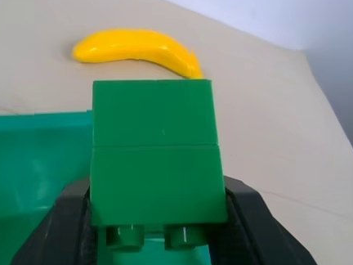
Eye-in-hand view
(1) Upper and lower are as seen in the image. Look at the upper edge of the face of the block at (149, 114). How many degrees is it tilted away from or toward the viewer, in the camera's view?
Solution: 28° away.
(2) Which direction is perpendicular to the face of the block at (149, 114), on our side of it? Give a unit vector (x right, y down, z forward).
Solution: [0.14, -0.42, -0.90]
